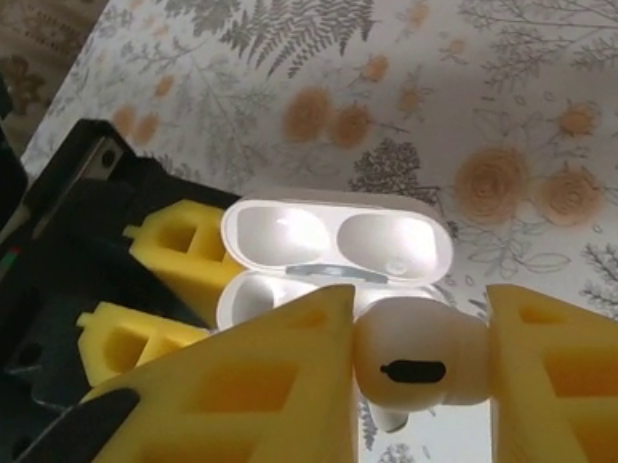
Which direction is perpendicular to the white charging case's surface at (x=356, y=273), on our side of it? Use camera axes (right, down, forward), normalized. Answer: x=-0.35, y=0.44, z=-0.83
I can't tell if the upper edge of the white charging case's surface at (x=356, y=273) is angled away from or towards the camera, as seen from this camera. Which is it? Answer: Towards.
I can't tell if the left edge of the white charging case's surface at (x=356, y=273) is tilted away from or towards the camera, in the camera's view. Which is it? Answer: Away.
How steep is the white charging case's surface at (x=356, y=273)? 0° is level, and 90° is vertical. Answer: 45 degrees.
